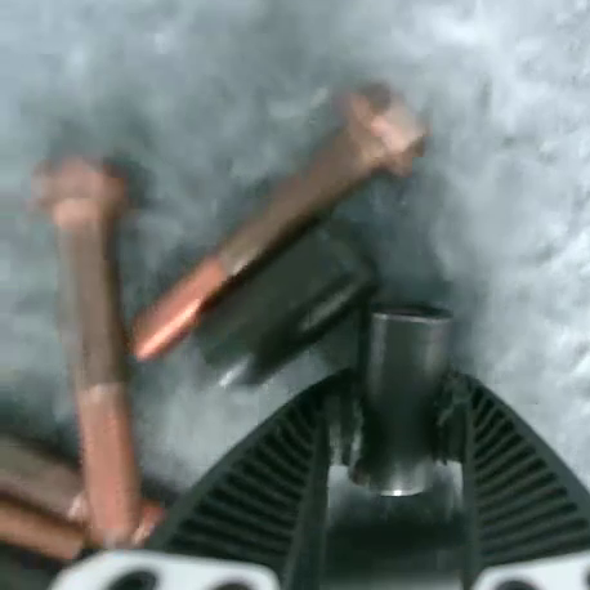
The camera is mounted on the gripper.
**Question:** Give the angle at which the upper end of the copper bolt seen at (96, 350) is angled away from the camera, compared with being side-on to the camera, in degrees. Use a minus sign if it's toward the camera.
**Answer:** -5

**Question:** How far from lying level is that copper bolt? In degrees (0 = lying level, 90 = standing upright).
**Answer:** 5 degrees.

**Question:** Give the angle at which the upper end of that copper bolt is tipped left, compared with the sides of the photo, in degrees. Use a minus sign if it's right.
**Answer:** 6

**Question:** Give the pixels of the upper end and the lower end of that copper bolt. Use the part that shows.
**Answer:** (75, 159) and (119, 546)

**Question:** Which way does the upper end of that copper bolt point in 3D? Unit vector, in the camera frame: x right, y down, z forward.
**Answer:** (-0.10, -0.99, -0.03)

